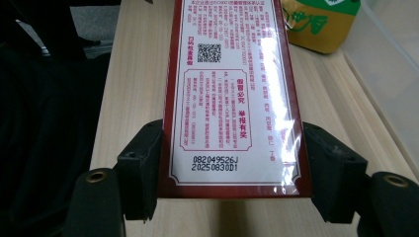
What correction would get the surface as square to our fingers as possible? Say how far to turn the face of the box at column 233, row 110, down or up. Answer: turn it down by 36 deg
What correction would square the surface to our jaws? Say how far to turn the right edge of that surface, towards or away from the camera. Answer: turn it away from the camera by 1 deg
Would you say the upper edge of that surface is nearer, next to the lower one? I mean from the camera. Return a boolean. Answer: false
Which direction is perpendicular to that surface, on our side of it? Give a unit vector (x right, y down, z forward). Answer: x=0.00, y=-0.32, z=-0.95
